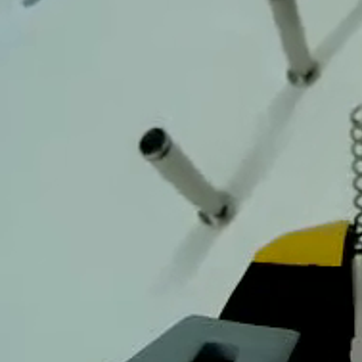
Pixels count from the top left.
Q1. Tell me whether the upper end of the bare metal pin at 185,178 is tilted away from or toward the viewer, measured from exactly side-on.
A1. Toward.

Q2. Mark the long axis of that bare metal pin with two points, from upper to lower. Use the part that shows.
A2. 145,134 and 228,219

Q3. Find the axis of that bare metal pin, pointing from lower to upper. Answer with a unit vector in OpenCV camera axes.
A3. [-0.45, -0.44, -0.78]

